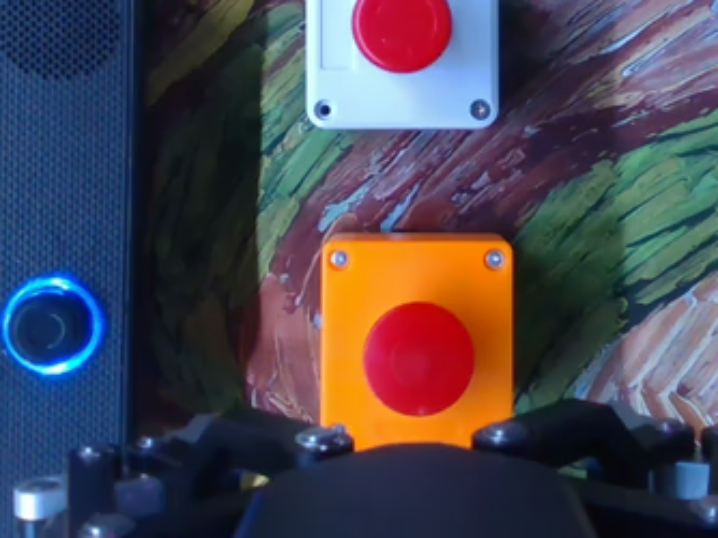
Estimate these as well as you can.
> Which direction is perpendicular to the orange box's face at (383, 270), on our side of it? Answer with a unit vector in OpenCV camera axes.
x=-0.05, y=0.10, z=-0.99
